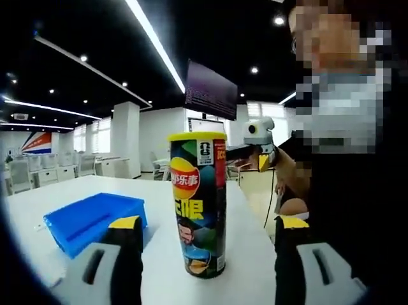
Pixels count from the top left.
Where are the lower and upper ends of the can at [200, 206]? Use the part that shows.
[207, 277] and [195, 132]
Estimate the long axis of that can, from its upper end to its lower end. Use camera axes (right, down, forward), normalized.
x=0.05, y=1.00, z=0.04
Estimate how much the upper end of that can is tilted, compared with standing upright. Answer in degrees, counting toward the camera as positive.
0
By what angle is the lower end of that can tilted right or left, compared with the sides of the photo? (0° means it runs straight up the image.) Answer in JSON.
{"direction": "right", "degrees": 5}
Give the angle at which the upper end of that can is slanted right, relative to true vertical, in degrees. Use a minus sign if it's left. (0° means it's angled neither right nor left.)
-3
